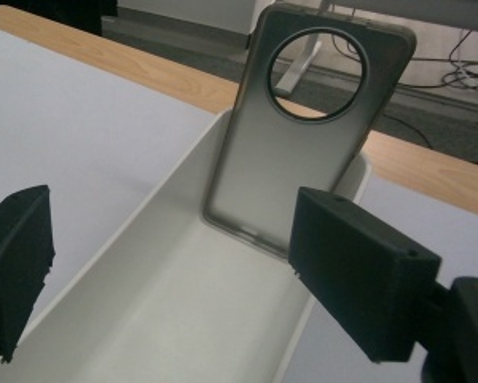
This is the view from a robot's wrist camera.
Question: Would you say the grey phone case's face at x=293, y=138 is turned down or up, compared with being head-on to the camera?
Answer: down

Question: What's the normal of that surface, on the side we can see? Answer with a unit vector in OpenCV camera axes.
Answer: [-0.29, 0.49, -0.82]

